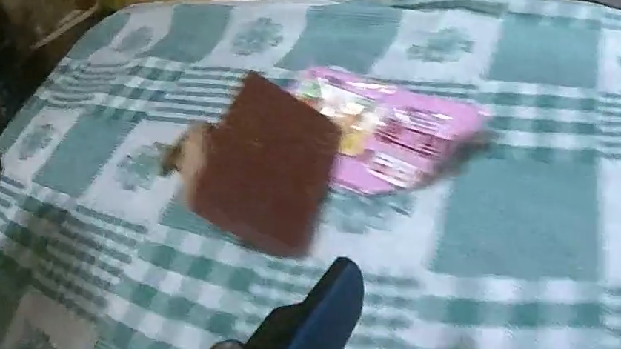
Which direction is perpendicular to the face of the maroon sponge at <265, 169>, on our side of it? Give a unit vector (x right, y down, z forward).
[0.42, -0.37, -0.83]

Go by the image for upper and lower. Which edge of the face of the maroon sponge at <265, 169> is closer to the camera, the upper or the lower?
The lower edge.

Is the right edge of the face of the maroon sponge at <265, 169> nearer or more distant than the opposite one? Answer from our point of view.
More distant.

